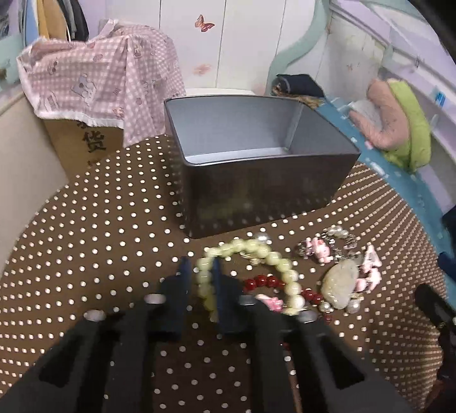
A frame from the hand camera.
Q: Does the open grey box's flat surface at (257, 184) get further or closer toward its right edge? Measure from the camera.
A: Further.
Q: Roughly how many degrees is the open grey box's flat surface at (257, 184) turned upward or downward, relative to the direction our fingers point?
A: 39° down.
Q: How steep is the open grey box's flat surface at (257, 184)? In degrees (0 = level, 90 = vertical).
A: 90°.
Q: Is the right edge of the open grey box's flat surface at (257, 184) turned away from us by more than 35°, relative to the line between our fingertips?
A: Nope.
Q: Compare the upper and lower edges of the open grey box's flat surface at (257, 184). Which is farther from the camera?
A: Lower.
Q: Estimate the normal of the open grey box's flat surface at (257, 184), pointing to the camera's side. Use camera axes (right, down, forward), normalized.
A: [0.32, 0.77, -0.55]
